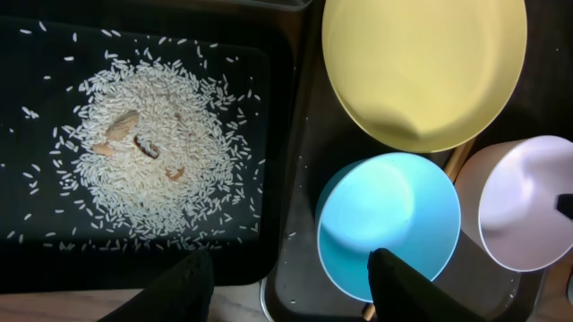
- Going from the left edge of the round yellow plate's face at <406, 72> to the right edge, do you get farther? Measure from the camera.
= Yes
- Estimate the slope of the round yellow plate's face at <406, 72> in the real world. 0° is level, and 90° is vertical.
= 1 degree
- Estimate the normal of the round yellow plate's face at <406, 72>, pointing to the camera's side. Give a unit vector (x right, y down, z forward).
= (0.18, 0.14, -0.97)
